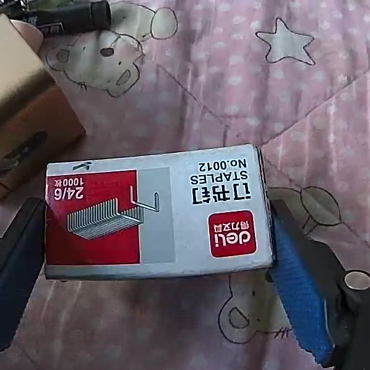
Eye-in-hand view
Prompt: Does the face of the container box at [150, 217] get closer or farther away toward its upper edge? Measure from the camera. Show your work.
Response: Normal (right, down, forward): x=-0.05, y=-0.28, z=-0.96
Result: farther away

